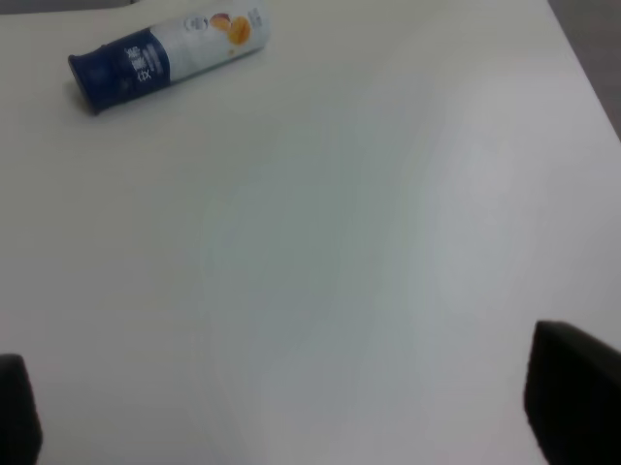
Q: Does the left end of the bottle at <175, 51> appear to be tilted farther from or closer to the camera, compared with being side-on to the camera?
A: closer to the camera
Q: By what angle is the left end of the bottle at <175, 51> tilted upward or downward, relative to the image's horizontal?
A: 20° downward
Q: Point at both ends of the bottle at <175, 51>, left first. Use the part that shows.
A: <78, 85> and <268, 18>
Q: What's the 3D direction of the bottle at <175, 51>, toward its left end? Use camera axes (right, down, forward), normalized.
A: [-0.86, 0.42, -0.30]
